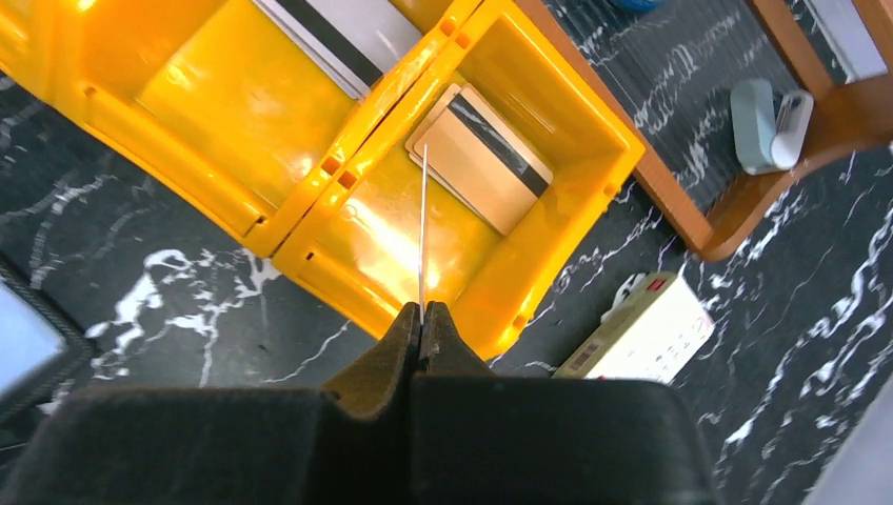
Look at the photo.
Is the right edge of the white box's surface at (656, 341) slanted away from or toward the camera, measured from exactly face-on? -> away from the camera
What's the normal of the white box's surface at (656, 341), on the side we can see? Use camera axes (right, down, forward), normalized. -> [0.27, 0.03, -0.96]
